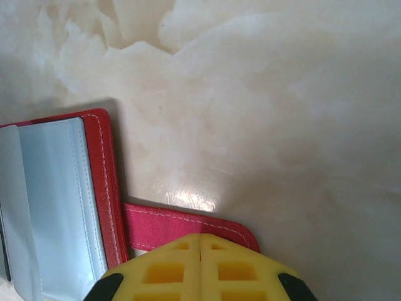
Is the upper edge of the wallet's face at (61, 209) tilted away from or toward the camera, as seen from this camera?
toward
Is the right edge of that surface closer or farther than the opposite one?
closer
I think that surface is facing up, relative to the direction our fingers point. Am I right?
yes
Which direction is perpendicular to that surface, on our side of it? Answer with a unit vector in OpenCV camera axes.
x=-0.39, y=0.10, z=-0.91
